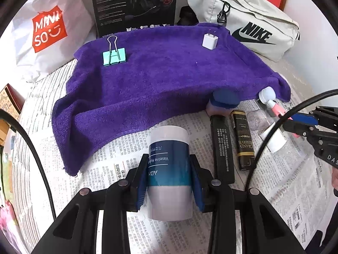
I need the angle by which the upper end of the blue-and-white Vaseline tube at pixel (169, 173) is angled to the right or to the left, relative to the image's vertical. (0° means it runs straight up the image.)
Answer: 2° to the left
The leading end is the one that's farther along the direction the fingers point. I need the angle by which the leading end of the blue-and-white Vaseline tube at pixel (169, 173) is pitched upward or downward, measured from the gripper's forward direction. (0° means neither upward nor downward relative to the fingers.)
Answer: 46° upward
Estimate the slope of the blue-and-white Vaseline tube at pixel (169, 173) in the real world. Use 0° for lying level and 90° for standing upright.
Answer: 1°
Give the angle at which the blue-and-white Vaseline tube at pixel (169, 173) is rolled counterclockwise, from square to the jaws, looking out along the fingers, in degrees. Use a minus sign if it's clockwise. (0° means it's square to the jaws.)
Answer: 3
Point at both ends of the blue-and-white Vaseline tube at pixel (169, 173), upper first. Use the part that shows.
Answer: (167, 125) and (171, 221)
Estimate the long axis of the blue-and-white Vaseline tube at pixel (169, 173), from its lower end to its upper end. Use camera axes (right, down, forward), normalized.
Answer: x=-0.04, y=-0.89, z=0.46
